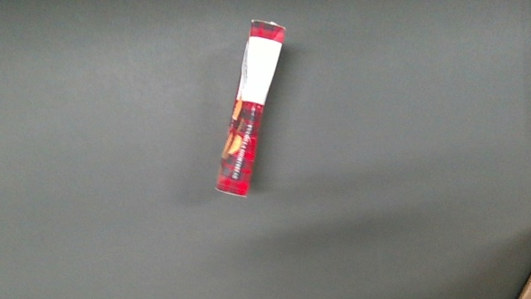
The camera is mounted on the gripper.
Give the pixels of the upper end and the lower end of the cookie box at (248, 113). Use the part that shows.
(269, 21) and (229, 194)
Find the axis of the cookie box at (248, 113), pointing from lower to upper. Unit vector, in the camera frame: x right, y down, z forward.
x=0.23, y=-0.97, z=0.04
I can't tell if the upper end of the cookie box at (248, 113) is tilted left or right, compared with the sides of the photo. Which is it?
right
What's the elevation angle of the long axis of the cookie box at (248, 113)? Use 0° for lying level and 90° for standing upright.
7°
